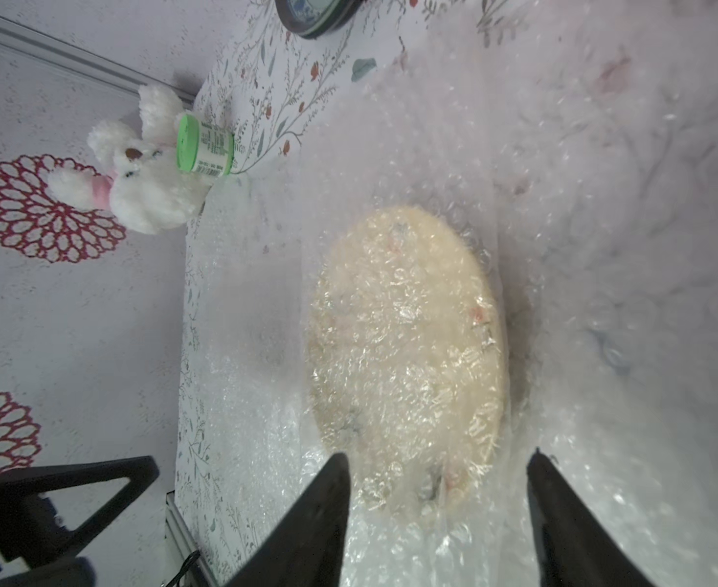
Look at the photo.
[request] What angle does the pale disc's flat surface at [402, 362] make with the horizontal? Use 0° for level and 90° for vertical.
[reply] 4 degrees
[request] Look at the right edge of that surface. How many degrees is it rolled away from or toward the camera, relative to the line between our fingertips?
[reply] 38 degrees toward
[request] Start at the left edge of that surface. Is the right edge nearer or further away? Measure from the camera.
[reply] nearer
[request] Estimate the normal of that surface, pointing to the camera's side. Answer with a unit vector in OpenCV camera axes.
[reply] x=-0.78, y=-0.04, z=-0.62
